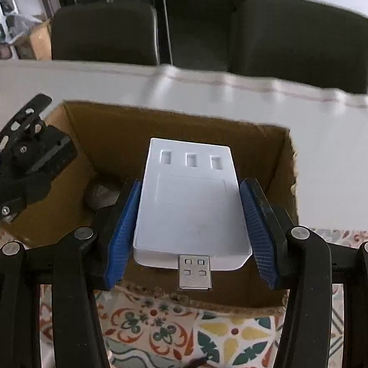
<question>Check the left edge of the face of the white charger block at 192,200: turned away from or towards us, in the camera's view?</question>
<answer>towards us</answer>
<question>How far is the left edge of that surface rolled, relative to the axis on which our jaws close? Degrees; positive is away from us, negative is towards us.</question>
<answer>-8</answer>
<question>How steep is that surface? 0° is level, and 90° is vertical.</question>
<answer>17°</answer>
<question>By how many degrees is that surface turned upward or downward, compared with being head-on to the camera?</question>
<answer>39° upward</answer>
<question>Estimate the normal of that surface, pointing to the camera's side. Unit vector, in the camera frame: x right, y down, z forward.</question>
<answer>[0.12, -0.67, -0.73]</answer>
